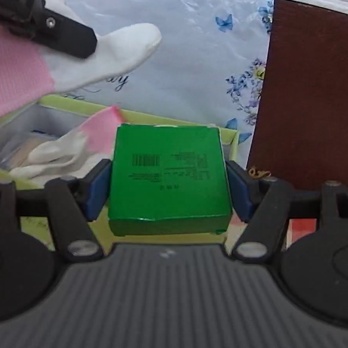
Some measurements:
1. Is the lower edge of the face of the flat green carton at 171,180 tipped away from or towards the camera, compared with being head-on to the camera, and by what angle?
towards by 32 deg
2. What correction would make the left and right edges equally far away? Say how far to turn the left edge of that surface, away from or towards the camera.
turn it away from the camera by 1 deg
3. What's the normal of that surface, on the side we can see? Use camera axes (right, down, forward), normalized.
x=0.01, y=-0.55, z=-0.84
